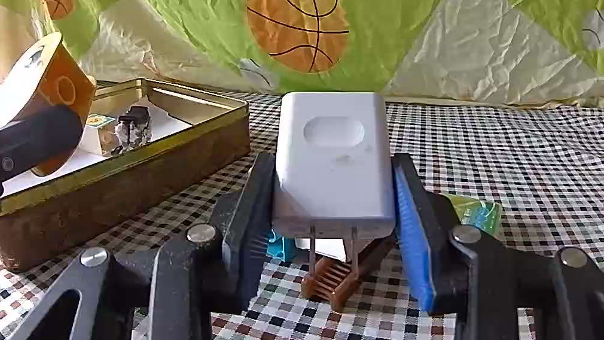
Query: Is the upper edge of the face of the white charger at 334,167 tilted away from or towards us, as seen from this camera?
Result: away from us
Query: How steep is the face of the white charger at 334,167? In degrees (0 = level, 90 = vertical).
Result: 37°
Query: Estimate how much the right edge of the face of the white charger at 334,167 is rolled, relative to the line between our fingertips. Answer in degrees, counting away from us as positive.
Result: 0
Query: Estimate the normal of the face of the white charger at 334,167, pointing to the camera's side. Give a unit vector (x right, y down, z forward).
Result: (-0.05, -0.44, -0.90)
